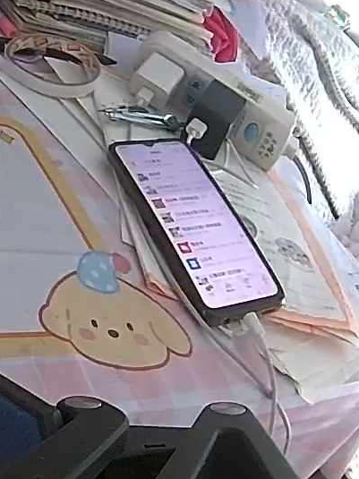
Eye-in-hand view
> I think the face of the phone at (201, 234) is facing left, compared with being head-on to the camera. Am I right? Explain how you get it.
Normal (right, down, forward): (0.37, -0.70, -0.62)
Result: No.
